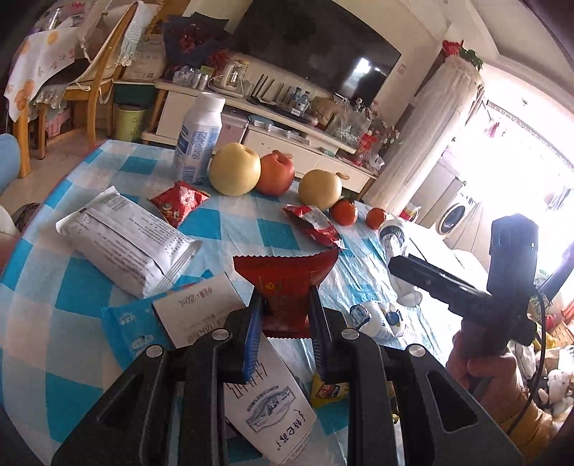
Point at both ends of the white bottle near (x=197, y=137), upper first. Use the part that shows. (x=212, y=93) and (x=186, y=182)
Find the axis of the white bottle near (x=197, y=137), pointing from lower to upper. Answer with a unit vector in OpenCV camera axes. (0.40, -0.77, -0.50)
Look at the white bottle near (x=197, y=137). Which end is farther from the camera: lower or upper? lower
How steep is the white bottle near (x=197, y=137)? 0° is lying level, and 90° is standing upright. 85 degrees
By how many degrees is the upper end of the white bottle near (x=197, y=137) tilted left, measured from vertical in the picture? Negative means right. -16
